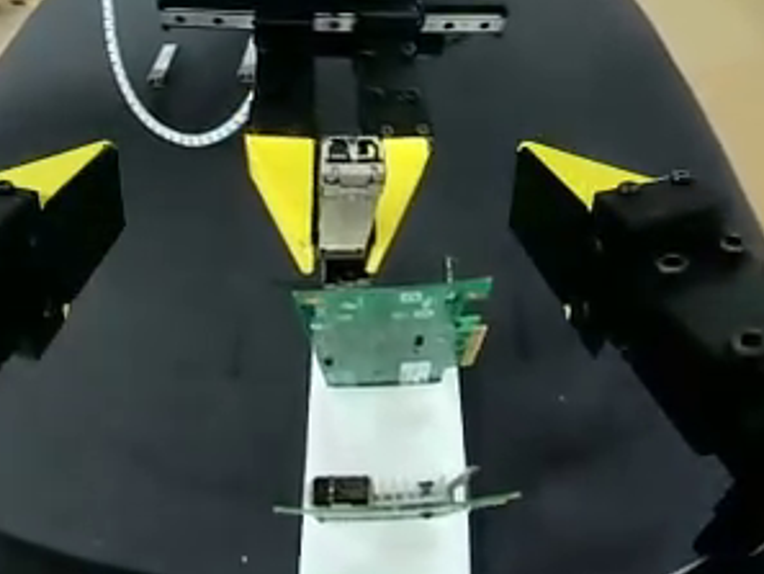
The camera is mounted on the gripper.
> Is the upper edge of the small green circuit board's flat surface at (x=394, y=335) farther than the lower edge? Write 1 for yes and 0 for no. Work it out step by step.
Normal (right, down, forward): x=0.05, y=0.89, z=-0.45
Result: 0
